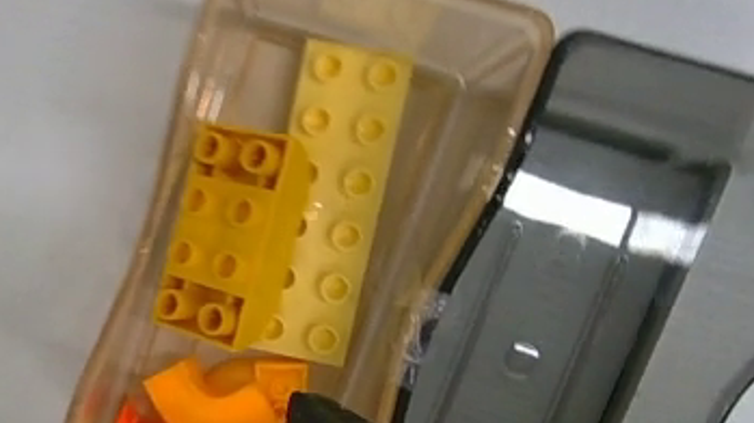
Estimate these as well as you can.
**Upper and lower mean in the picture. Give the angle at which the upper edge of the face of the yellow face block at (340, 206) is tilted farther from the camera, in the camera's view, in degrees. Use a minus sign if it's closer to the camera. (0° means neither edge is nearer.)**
0

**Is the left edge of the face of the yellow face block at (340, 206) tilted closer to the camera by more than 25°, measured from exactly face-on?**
Nope

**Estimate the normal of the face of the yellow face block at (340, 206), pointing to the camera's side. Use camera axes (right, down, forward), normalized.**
x=0.27, y=0.00, z=-0.96

